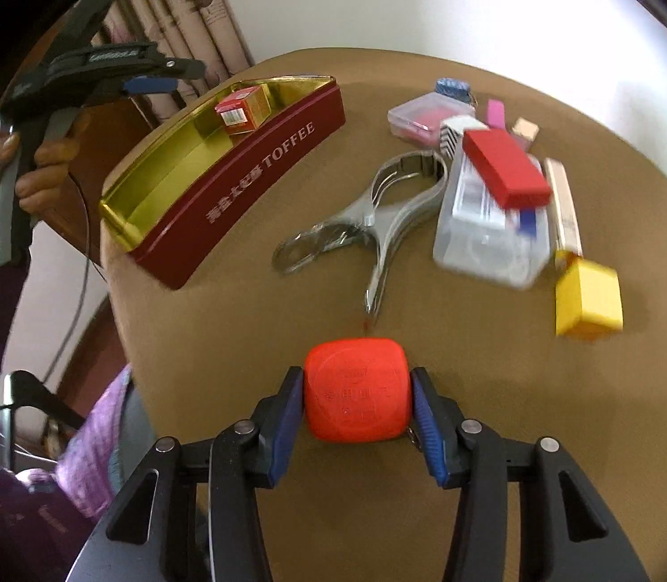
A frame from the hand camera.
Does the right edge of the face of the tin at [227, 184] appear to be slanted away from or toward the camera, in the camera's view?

away

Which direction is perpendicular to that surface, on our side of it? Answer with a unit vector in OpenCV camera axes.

[0.71, 0.35, -0.60]

